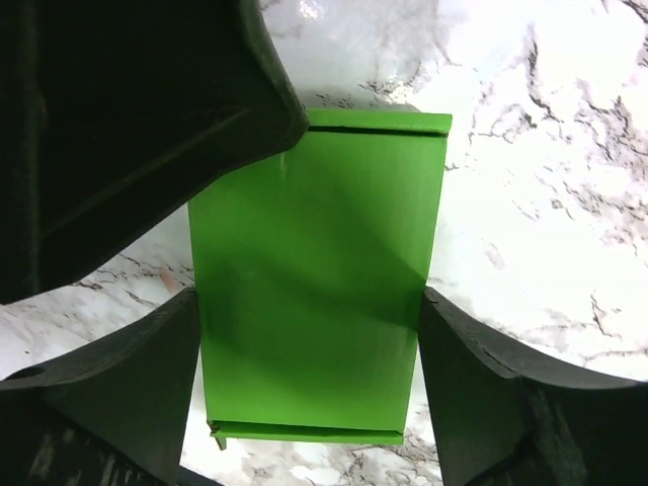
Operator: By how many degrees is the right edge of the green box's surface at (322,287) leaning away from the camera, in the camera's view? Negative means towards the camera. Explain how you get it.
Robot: Normal (right, down, forward): (0.02, 0.33, -0.94)
Result: 1
